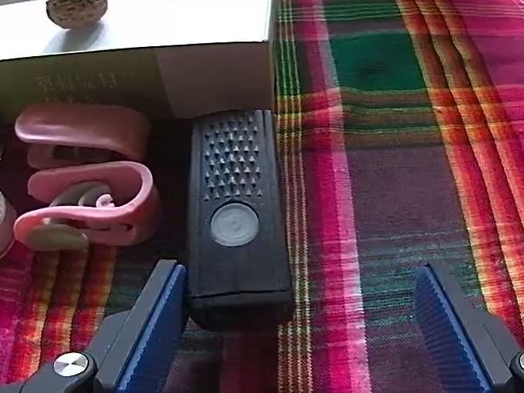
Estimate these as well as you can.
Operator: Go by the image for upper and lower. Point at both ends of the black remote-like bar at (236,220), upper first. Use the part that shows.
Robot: (233,110) and (241,329)
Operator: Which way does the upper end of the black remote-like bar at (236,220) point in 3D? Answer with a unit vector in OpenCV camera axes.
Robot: (-0.06, -0.83, 0.56)
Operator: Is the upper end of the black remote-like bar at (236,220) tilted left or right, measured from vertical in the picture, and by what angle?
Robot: 2° left.
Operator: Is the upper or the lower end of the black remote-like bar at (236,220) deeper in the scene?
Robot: Upper.
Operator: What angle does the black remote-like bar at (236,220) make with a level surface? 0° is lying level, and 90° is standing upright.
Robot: 0°.
